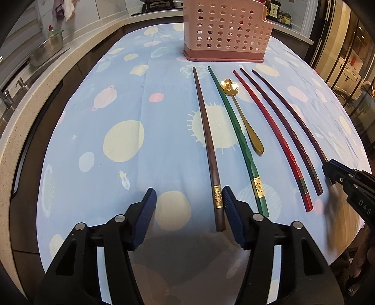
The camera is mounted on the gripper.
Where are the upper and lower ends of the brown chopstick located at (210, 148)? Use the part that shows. (193, 66) and (221, 231)
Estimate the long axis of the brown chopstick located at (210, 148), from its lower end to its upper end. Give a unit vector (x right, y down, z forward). (-0.07, -0.88, 0.48)
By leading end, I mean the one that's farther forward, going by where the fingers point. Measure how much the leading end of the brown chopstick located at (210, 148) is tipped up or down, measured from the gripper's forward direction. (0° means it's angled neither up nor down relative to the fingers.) 46 deg up
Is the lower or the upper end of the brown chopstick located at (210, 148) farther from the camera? upper
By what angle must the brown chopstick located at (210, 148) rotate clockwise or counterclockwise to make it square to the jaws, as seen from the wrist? turn it 6 deg clockwise
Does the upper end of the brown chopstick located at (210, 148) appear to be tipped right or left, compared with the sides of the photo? left
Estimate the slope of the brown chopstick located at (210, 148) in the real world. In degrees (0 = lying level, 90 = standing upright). 1 deg
